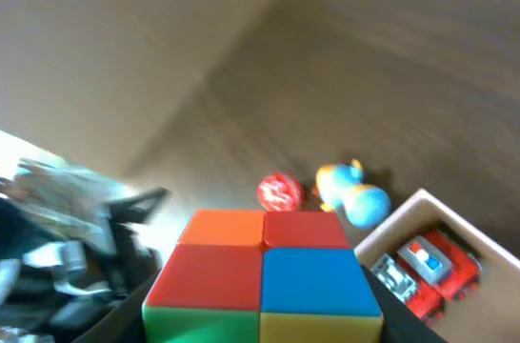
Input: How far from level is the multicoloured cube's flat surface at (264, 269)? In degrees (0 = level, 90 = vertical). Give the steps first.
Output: Normal (right, down, forward): (0.06, -0.93, -0.36)
Up: (-0.60, -0.42, -0.68)
Result: 53 degrees.
